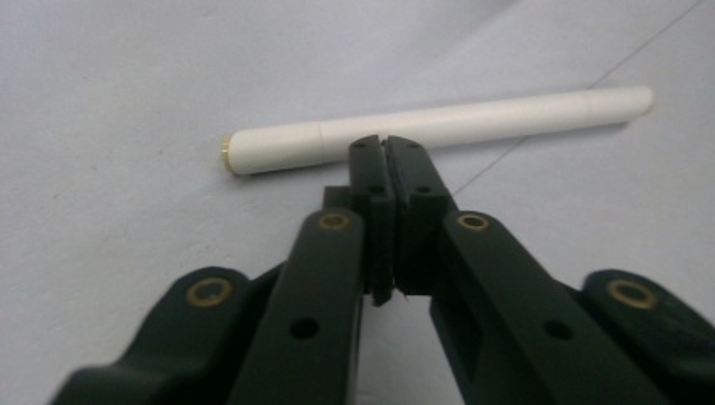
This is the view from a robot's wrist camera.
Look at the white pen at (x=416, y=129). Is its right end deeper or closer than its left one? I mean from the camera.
deeper
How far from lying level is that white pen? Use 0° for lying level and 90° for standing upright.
1°
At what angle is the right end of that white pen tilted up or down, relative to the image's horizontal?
up by 7°
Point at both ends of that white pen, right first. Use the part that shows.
(x=653, y=99) and (x=221, y=153)
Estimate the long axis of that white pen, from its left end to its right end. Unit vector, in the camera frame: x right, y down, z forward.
(0.97, -0.15, 0.16)
